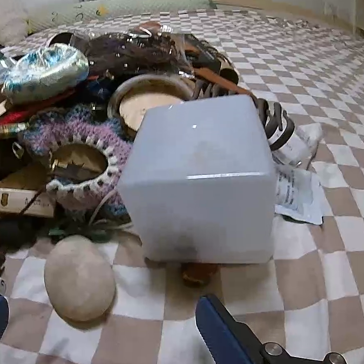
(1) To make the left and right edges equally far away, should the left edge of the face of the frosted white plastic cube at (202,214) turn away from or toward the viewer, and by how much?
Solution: Turn it 5 degrees toward the viewer
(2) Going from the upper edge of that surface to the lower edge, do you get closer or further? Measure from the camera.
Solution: Further
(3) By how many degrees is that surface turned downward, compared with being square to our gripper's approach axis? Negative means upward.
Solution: 36
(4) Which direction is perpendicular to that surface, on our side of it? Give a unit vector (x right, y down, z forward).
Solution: x=-0.10, y=0.61, z=-0.79
